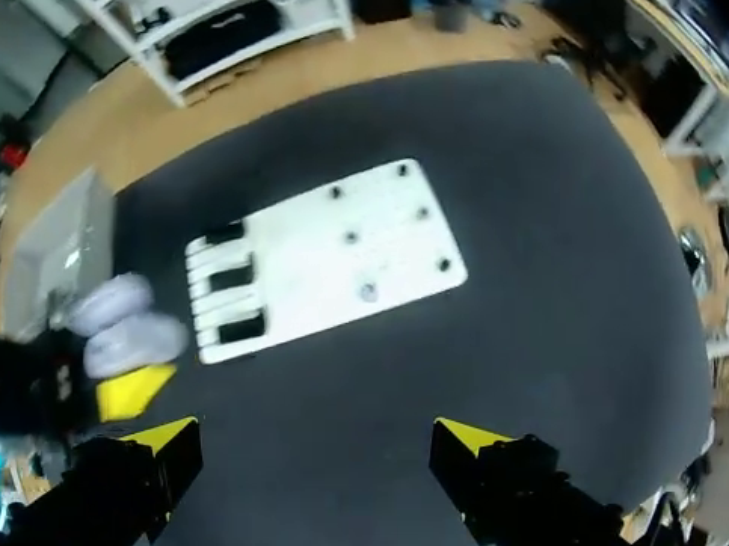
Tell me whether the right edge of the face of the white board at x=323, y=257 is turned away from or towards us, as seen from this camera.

towards us

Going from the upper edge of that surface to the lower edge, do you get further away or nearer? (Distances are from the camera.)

nearer

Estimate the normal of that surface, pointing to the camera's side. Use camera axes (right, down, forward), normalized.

x=-0.11, y=-0.30, z=-0.95

